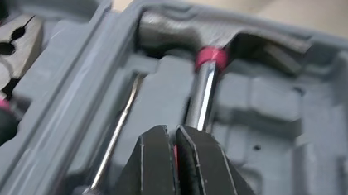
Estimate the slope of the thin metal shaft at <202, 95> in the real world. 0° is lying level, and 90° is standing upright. 4°
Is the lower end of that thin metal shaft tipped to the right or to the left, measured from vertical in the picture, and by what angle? 11° left
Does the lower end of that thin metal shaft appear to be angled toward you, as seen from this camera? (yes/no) yes
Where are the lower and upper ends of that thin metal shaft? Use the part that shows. <196, 129> and <209, 60>
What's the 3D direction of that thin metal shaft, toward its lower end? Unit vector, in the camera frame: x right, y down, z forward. x=-0.19, y=0.75, z=-0.64
